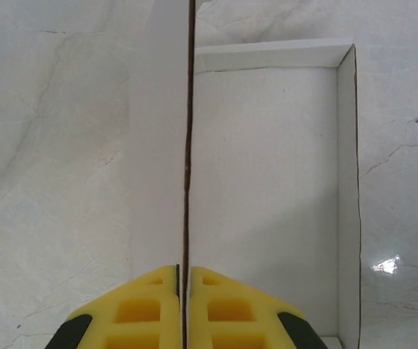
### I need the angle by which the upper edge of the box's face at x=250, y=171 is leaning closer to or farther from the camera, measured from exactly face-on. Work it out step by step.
Normal (right, down, forward): (-0.06, 0.04, -1.00)
Result: closer by 2 degrees

